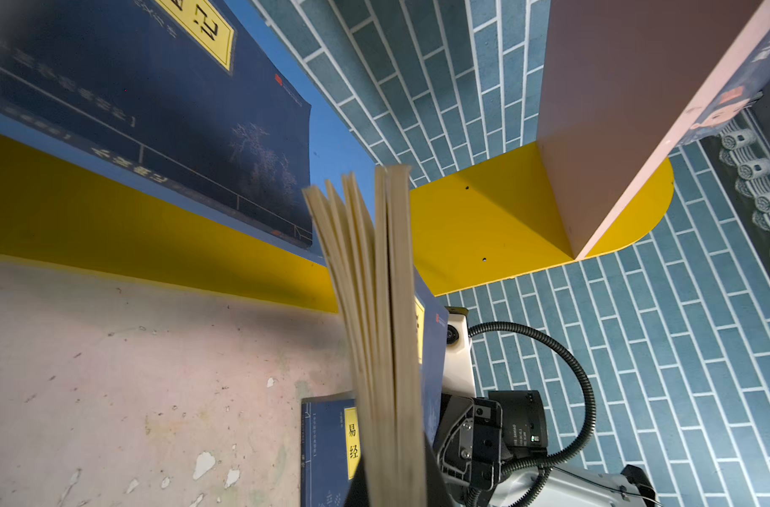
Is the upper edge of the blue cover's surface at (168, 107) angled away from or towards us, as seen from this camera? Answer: Away from us
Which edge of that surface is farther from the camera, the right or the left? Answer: The right edge
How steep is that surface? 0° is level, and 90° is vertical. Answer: 4 degrees
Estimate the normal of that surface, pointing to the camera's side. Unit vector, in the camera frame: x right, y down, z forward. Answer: (0.90, -0.21, -0.38)
